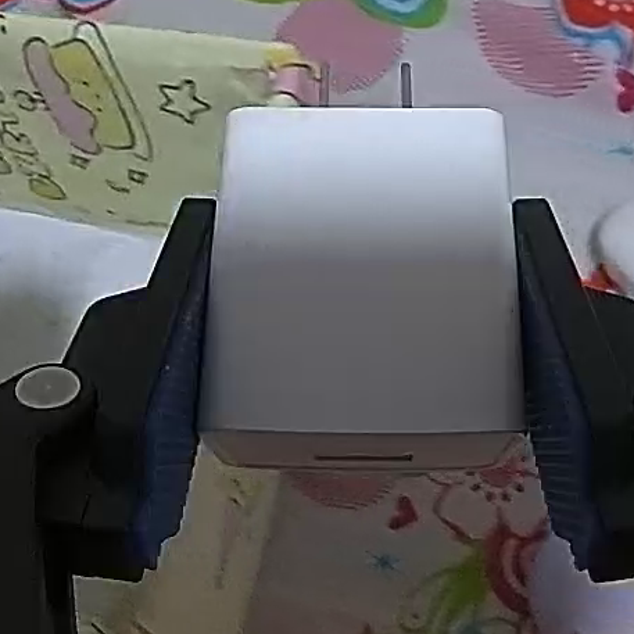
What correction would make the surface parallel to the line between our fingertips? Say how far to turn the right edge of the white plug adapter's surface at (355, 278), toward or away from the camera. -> turn it away from the camera by 4°
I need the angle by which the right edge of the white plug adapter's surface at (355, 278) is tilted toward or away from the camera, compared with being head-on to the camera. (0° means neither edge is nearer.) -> toward by 4°
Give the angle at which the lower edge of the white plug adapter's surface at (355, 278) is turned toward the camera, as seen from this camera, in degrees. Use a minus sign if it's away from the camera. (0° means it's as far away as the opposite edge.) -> 19
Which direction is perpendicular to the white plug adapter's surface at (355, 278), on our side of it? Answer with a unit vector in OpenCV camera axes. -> [-0.10, -0.28, -0.95]
